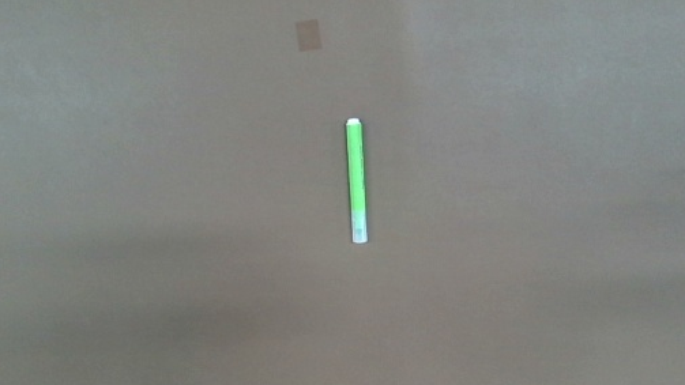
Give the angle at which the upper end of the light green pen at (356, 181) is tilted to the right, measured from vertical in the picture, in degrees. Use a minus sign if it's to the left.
-3
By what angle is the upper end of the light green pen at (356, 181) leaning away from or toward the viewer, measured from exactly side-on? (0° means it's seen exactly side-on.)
8° toward
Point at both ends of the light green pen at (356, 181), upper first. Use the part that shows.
(353, 118) and (360, 243)
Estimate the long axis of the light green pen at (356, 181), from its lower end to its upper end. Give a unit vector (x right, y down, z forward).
(-0.06, -0.99, -0.15)
